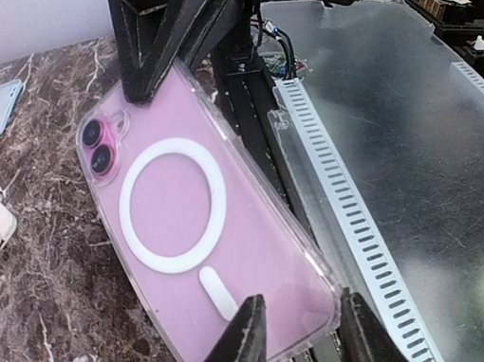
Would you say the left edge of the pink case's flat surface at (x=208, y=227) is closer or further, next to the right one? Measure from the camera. further
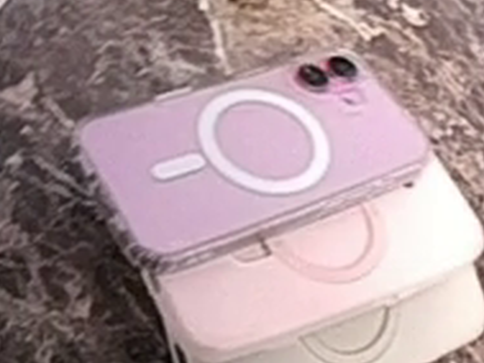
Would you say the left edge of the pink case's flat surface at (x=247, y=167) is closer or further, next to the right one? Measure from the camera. closer
